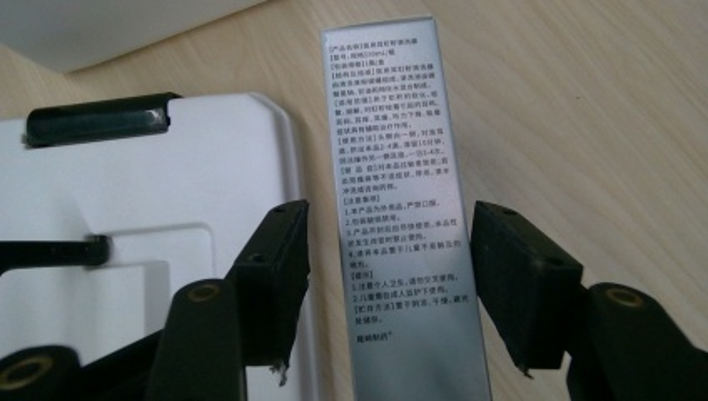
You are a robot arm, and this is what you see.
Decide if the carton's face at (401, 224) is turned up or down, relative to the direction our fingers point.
up
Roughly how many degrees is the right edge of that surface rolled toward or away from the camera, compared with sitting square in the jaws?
toward the camera by 2°
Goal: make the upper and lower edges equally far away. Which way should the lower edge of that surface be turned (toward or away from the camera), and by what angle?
turn it away from the camera by 6°
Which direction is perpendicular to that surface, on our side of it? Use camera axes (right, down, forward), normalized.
[-0.02, -0.17, -0.99]
